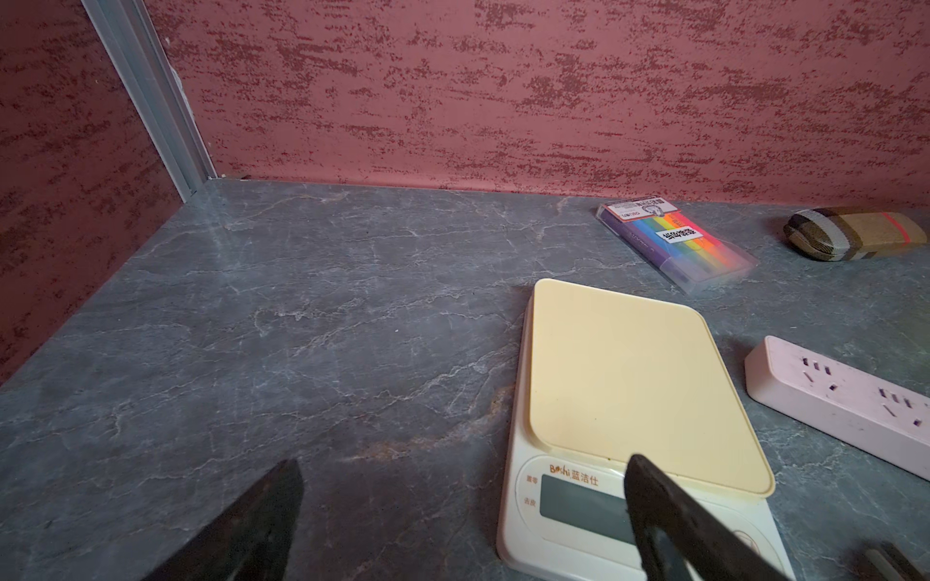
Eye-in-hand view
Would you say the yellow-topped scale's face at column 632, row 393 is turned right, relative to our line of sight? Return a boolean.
true
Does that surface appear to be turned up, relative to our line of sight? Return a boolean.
true
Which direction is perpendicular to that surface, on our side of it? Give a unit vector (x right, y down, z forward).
x=0.11, y=-0.70, z=-0.70
